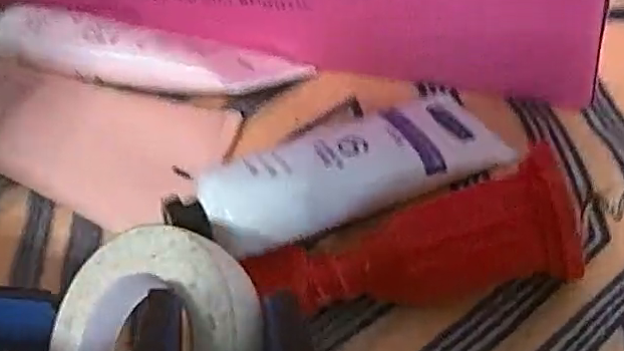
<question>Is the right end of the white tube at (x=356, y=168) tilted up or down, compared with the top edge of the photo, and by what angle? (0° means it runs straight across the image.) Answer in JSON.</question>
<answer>{"direction": "up", "degrees": 20}</answer>
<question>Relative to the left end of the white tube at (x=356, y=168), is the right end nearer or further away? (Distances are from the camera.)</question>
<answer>Further away.</answer>
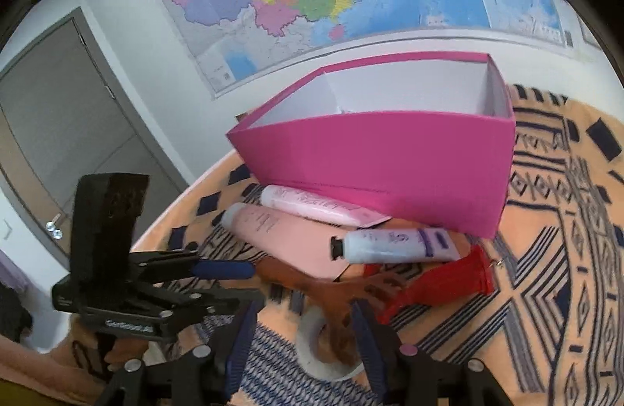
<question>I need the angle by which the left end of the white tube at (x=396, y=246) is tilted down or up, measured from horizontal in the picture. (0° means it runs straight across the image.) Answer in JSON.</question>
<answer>{"direction": "down", "degrees": 1}</answer>
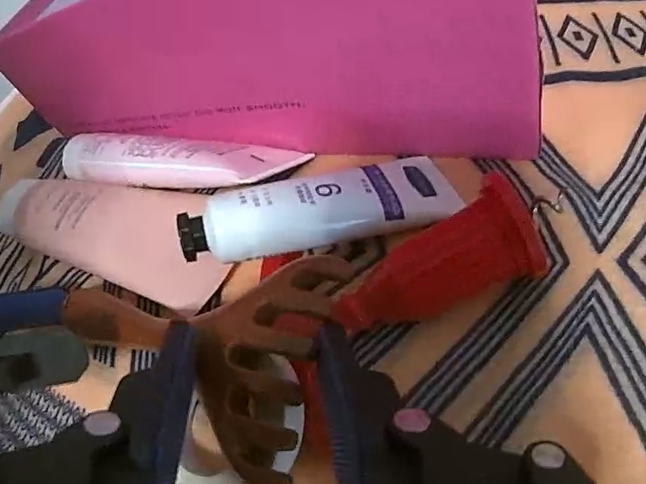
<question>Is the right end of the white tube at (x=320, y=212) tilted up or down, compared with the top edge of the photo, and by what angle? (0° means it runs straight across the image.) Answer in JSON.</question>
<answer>{"direction": "up", "degrees": 11}</answer>
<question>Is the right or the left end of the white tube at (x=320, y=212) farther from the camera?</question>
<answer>Right.</answer>
